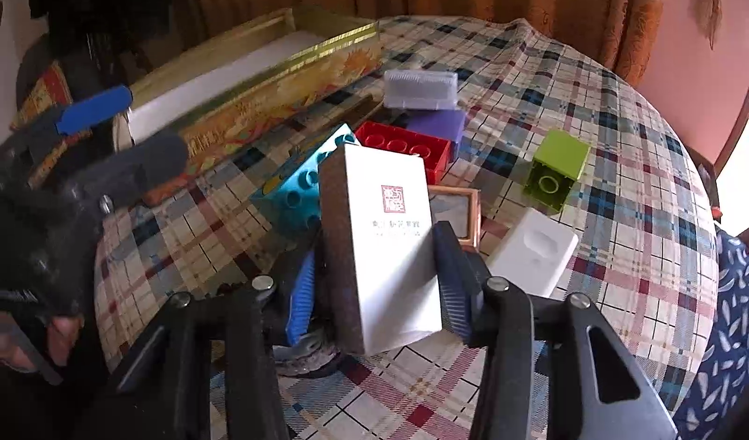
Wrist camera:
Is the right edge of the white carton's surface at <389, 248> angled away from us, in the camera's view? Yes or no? yes
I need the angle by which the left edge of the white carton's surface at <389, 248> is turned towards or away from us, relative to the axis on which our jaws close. 31° towards
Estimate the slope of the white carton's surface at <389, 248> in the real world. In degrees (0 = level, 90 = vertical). 44°
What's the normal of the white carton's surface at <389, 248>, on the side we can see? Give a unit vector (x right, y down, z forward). (0.52, -0.16, -0.84)
